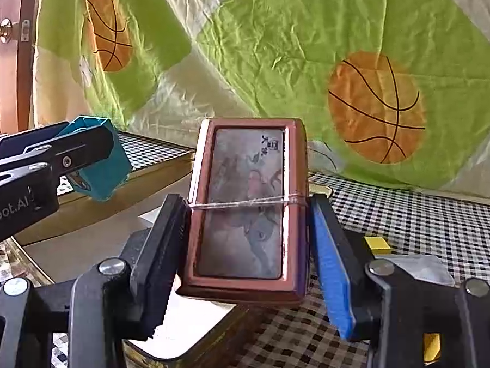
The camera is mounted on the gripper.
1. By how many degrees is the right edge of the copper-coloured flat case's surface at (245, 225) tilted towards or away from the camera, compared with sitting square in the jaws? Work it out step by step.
Normal (right, down, forward): (-0.08, -0.48, -0.87)
Line between the fingertips: (1.00, 0.00, 0.01)
Result: towards the camera by 5 degrees
